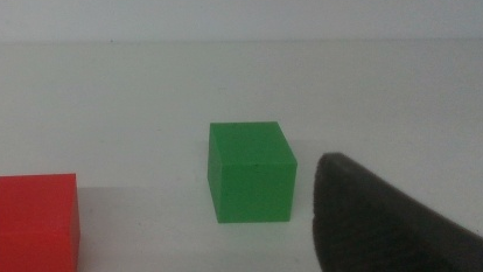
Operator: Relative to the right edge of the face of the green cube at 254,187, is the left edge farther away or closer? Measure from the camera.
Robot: Closer
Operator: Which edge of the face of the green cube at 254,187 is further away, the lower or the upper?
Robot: Lower
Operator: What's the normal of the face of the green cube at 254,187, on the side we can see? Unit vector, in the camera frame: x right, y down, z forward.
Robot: x=0.18, y=0.54, z=-0.82
